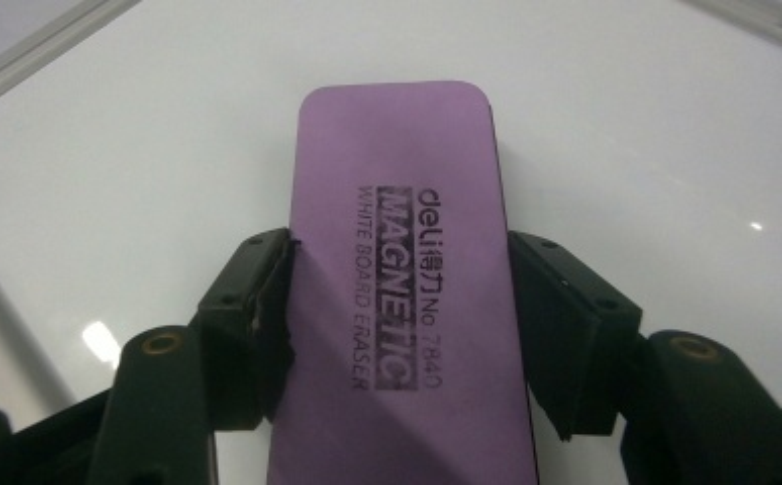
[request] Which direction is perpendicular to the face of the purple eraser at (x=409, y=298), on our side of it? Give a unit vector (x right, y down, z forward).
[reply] (0.01, -0.35, -0.93)
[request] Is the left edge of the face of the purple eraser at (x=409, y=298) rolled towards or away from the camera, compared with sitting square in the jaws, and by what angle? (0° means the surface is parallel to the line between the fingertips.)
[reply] Away from the camera by 5 degrees
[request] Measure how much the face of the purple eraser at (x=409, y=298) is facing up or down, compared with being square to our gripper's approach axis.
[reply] Up by 39 degrees
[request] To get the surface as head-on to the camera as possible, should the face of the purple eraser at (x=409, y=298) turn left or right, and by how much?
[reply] Turn it left by 3 degrees
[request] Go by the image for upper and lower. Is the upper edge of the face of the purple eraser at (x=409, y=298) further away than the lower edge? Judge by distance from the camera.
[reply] Yep
